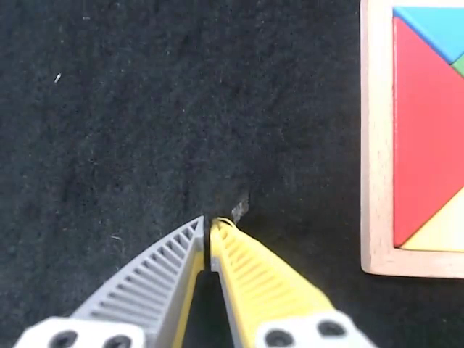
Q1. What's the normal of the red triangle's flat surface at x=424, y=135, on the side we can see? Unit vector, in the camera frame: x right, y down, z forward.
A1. [-0.02, -0.10, -0.99]

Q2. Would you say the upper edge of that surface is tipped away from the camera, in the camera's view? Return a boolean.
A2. true

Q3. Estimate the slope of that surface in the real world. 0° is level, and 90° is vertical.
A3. 0°

